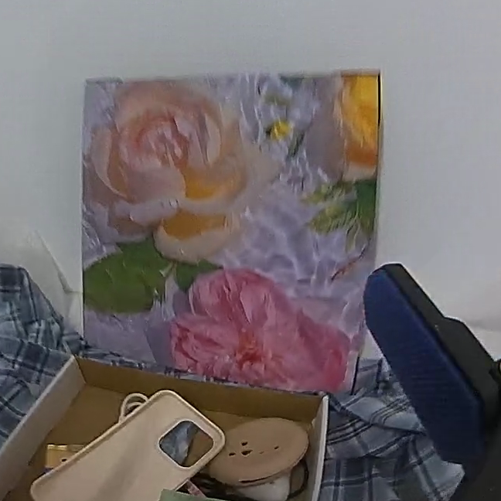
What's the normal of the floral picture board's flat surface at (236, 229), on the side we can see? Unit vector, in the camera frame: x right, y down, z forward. (-0.28, 0.23, -0.93)
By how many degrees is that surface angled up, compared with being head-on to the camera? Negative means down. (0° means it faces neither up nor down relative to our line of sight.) -11
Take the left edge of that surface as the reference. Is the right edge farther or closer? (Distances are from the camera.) closer
